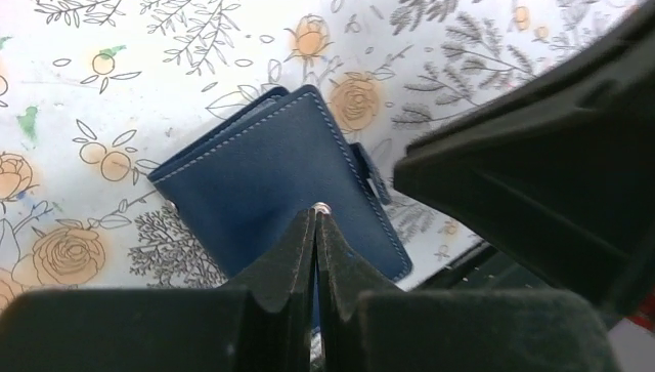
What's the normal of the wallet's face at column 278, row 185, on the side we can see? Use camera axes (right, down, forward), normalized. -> x=0.23, y=0.21, z=-0.95
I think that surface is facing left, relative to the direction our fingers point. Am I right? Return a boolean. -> False
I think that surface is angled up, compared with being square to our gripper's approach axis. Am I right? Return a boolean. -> True
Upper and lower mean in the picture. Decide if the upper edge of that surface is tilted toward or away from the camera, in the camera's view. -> Toward
